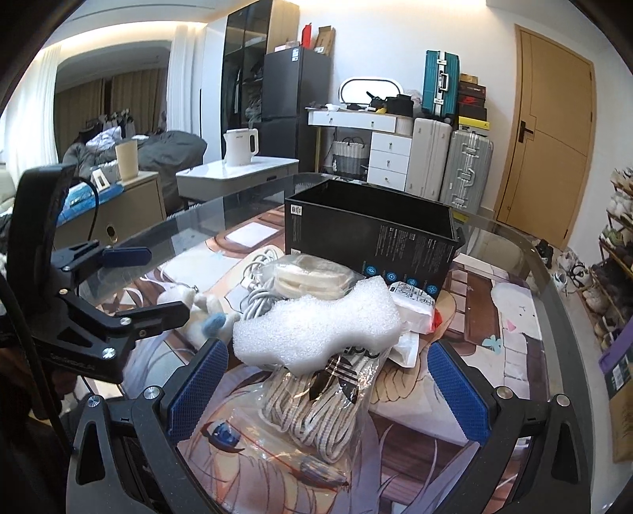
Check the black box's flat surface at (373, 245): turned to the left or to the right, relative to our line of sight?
left
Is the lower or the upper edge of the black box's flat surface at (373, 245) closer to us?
upper
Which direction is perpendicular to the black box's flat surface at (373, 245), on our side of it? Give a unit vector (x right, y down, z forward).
[-0.41, 0.45, -0.79]
